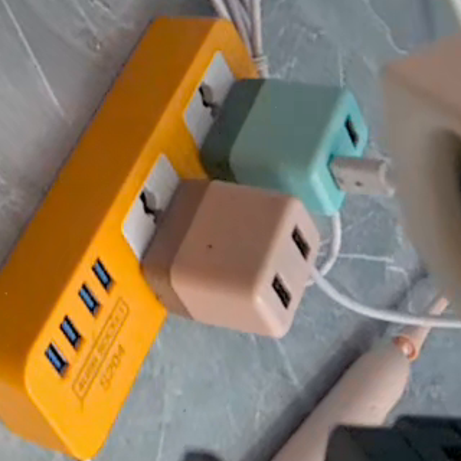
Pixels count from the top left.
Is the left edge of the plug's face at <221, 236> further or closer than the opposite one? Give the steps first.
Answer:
Normal (right, down, forward): (-0.37, -0.57, -0.73)
Result: Further.
